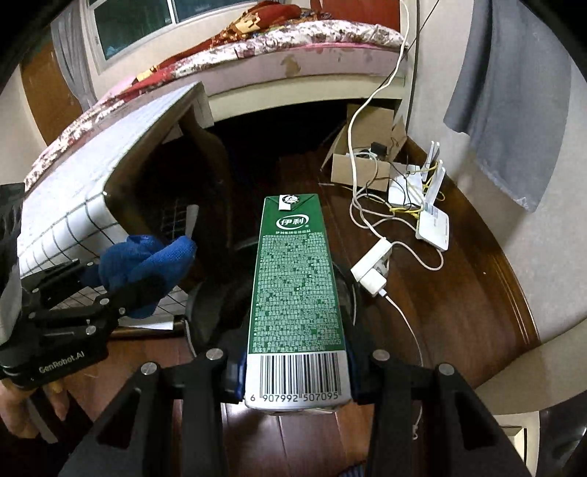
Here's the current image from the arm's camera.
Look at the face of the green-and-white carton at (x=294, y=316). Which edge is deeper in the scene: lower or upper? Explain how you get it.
Normal (right, down, forward): (-0.05, -0.72, -0.69)
Result: upper
